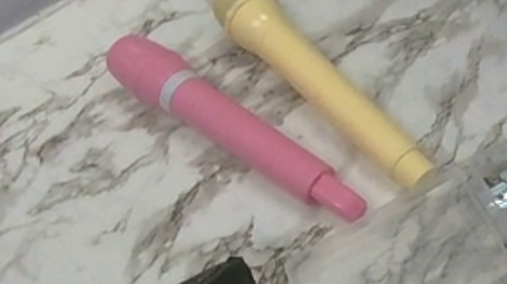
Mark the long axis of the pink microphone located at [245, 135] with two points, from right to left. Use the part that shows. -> [363, 215] and [112, 46]
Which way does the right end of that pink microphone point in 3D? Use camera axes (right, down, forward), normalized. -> x=0.72, y=0.50, z=-0.49
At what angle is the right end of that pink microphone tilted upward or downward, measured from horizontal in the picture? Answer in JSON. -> {"direction": "down", "degrees": 34}
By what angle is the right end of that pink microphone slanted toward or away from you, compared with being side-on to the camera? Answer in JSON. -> {"direction": "toward", "degrees": 31}
